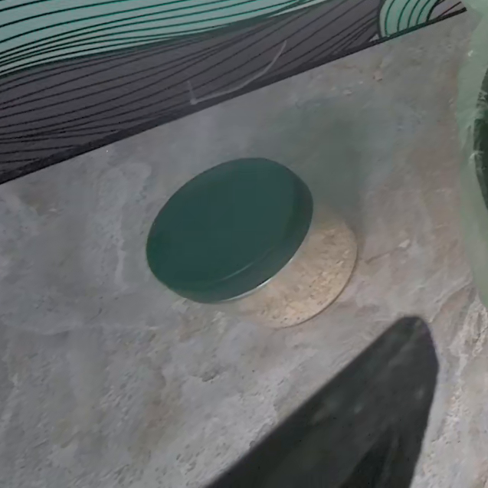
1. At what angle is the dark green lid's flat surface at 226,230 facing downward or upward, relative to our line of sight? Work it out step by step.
Normal (right, down, forward): (-0.45, -0.31, -0.83)
Result: up by 22°
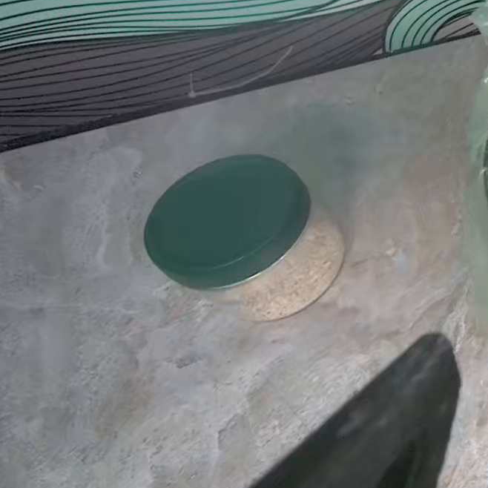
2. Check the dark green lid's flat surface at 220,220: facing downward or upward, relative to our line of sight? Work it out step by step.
Normal (right, down, forward): (-0.37, -0.36, -0.86)
Result: up
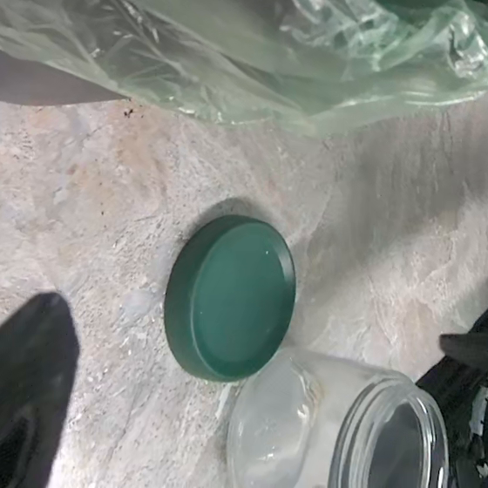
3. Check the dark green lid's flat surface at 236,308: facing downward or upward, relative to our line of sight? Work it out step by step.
Normal (right, down, forward): (0.61, 0.09, -0.79)
Result: down
